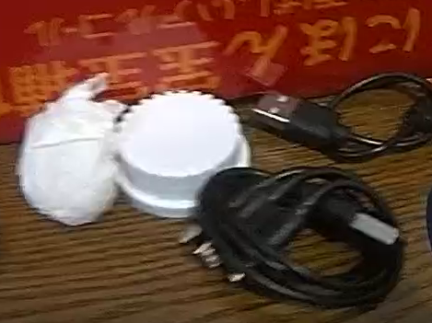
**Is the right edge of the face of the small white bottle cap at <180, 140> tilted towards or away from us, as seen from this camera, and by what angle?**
4 degrees towards.

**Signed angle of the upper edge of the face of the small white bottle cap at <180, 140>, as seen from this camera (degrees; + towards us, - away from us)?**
-43

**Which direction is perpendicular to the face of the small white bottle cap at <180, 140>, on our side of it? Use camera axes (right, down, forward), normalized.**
[-0.02, -0.66, -0.75]

